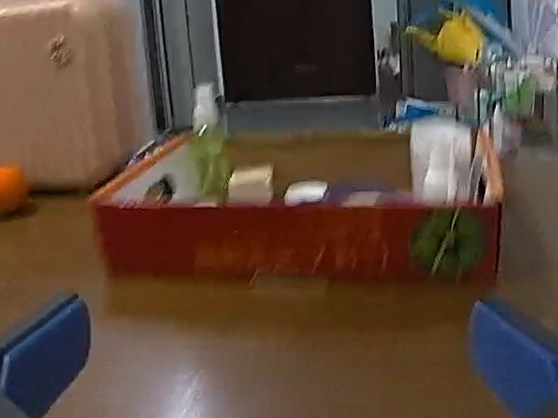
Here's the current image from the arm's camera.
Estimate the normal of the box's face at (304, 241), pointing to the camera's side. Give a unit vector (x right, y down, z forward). (-0.23, 0.36, -0.91)
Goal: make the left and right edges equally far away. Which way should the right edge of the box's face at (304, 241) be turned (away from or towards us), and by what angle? Turn it away from us by 12 degrees
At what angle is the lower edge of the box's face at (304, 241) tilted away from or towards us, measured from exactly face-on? Away from us by 24 degrees
